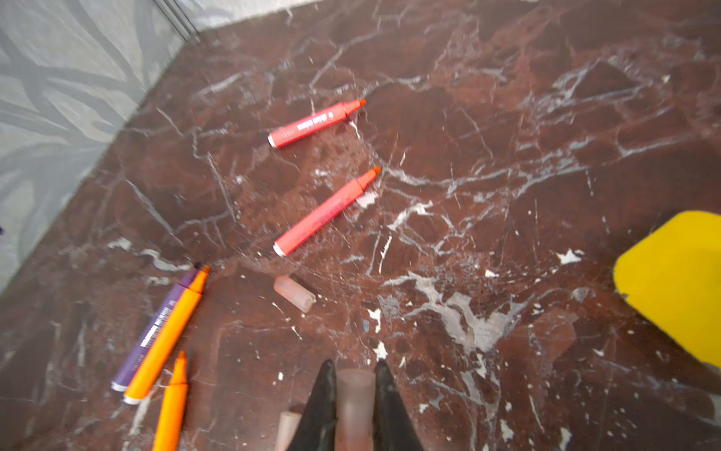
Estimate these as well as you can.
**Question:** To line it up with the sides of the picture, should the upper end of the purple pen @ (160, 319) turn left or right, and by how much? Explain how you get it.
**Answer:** Ends: upper (196, 262); lower (114, 390)
Result: Turn it left by 33 deg.

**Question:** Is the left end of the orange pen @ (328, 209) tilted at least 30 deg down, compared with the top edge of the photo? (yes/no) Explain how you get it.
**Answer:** Ends: left (276, 252); right (379, 167)
Result: Yes.

